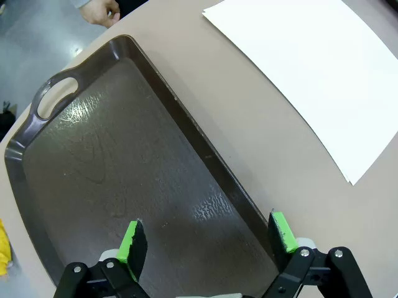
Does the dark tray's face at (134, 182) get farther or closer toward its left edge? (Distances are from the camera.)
Farther
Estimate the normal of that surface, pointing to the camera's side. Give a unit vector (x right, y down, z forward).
x=-0.15, y=-0.16, z=-0.98
